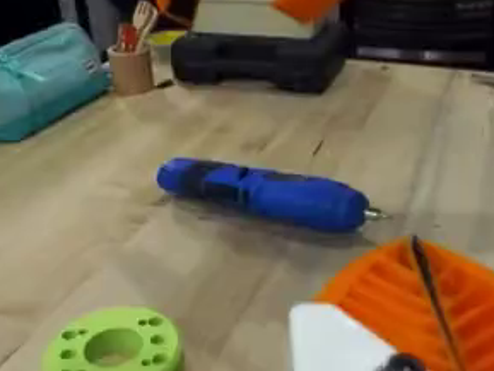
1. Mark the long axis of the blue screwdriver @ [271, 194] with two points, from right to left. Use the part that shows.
[384, 220] and [158, 168]
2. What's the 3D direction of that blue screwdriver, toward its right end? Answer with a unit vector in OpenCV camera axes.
[0.88, 0.20, -0.43]
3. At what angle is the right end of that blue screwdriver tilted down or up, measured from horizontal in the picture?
13 degrees down
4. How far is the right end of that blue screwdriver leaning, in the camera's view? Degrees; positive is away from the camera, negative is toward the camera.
-24
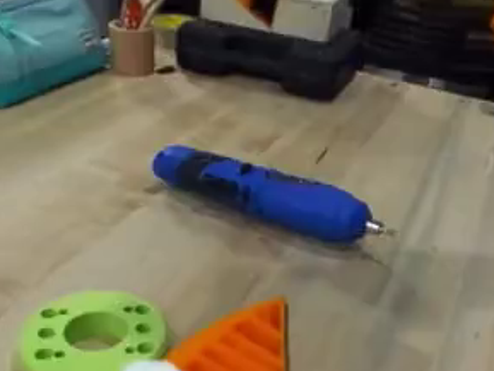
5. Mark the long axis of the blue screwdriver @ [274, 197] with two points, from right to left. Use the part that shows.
[391, 234] and [154, 158]
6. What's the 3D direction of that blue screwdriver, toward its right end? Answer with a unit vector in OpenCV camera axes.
[0.87, 0.27, -0.40]
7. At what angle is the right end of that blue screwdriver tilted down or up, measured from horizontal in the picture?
18 degrees down
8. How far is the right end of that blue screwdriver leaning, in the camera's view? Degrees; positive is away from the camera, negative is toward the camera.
-22
